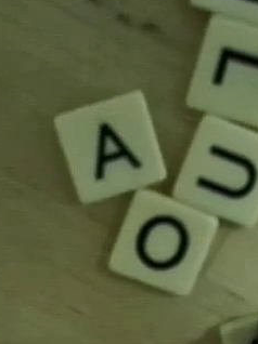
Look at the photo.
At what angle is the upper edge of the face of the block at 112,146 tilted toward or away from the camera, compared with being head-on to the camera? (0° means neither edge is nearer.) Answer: 3 degrees toward
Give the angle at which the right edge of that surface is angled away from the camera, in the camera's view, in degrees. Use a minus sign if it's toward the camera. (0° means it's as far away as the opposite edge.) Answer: 1
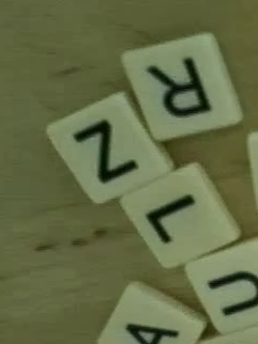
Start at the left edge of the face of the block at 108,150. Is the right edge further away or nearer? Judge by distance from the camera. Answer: nearer
